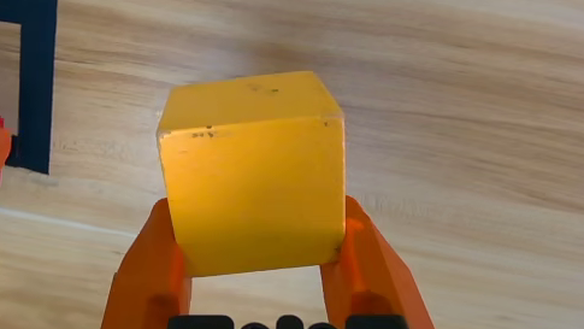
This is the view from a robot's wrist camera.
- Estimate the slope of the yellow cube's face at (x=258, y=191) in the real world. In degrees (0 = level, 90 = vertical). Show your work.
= Normal (right, down, forward): x=0.12, y=0.38, z=-0.92
Up: x=0.03, y=0.27, z=-0.96
Result: 9 degrees
